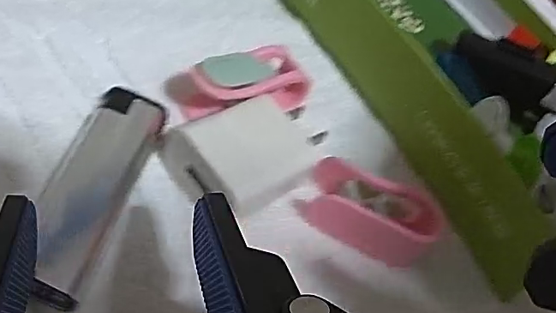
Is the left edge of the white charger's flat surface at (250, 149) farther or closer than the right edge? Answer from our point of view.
Closer
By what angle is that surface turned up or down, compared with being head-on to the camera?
Up by 40 degrees
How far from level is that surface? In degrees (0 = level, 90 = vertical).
1 degree
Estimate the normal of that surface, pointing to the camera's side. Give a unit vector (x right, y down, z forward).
(0.40, -0.59, -0.71)
